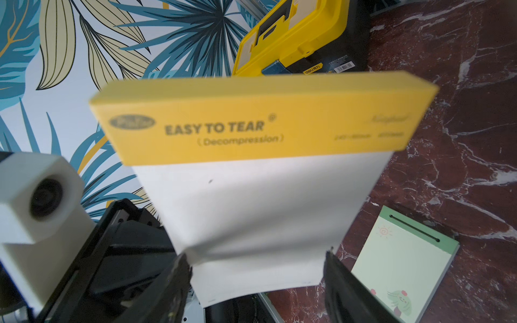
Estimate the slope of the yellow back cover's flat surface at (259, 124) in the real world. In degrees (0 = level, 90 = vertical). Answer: 77 degrees.
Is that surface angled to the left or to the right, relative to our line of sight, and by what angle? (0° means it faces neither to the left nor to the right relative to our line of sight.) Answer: To the right by 6 degrees.
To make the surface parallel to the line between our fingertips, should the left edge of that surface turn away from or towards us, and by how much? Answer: Turn it away from us by 4 degrees.
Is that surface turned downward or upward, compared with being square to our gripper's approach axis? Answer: Downward.
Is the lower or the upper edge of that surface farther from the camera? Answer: The lower edge.
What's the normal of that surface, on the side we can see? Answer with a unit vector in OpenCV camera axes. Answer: (0.09, 0.62, -0.78)
